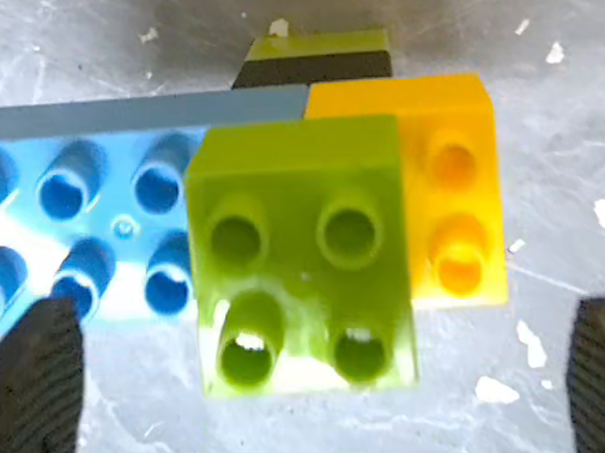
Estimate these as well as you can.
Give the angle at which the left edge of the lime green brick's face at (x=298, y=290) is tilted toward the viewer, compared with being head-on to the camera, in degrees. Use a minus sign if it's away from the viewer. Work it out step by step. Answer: Normal (right, down, forward): x=-0.09, y=0.39, z=-0.92
Result: -6
